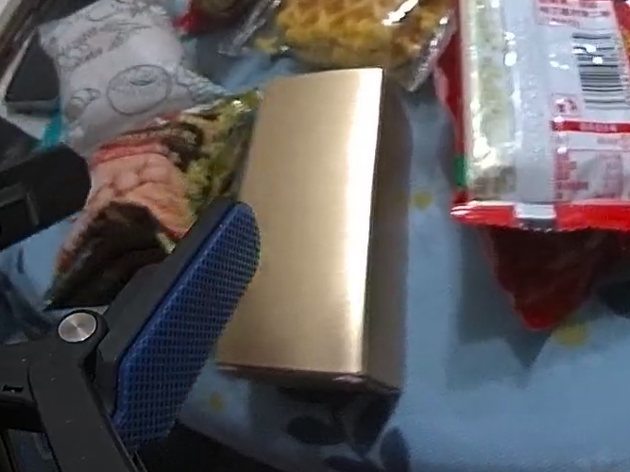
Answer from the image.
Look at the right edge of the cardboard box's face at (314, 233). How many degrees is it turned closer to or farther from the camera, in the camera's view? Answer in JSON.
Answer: {"direction": "closer", "degrees": 24}
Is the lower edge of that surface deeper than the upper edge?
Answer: no
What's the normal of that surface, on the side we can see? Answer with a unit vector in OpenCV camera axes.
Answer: [-0.38, -0.35, -0.85]
